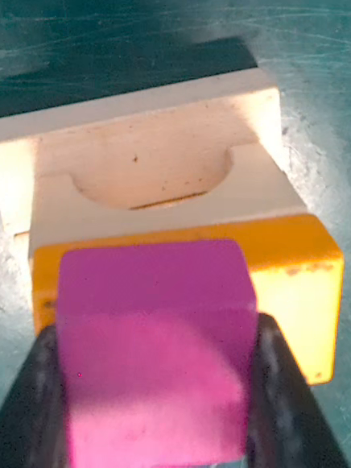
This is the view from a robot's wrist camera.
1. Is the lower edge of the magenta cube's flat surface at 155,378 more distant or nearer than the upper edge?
more distant
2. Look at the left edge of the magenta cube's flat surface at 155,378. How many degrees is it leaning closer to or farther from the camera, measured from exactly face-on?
5° closer
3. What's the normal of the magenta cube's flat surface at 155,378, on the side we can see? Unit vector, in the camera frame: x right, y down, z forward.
(0.10, 0.53, -0.84)
